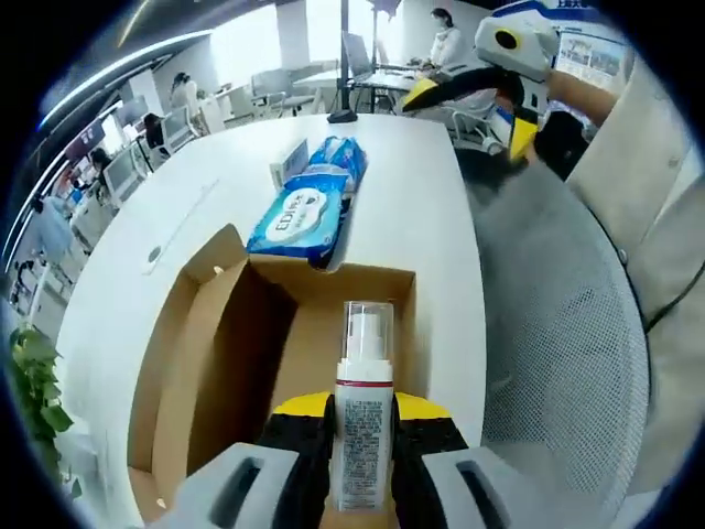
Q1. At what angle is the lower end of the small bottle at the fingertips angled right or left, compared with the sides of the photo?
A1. 4 deg left

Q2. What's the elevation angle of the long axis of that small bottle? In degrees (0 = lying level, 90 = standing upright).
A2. 8 deg

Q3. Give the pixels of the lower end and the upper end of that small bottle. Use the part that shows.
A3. x=356, y=512 and x=369, y=302

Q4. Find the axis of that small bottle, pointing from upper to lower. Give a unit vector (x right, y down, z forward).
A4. x=-0.08, y=0.88, z=-0.47

